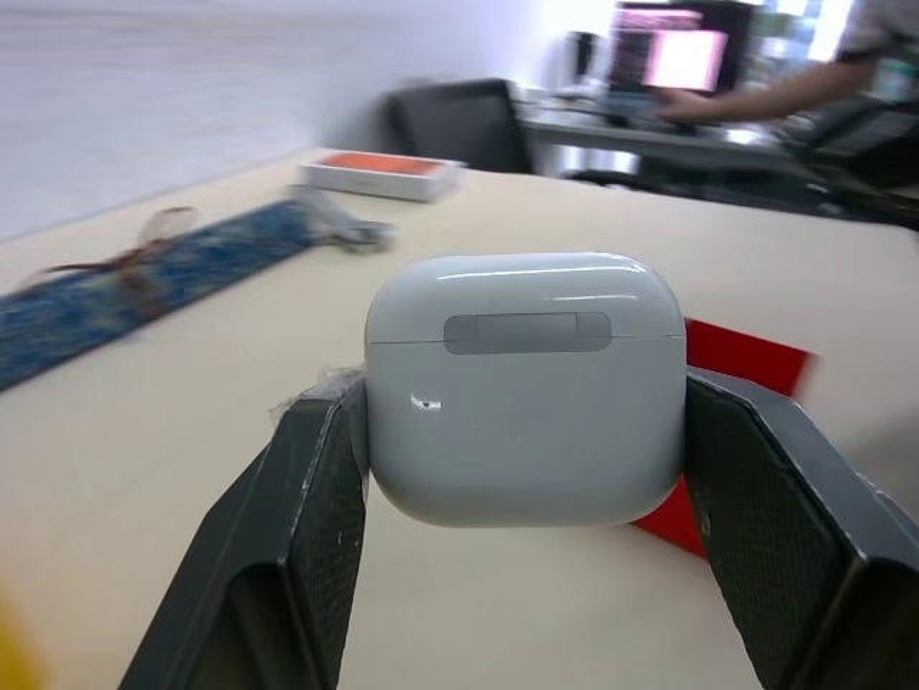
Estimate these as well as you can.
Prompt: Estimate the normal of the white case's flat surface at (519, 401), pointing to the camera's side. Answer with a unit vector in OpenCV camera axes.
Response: x=-0.10, y=0.02, z=-1.00

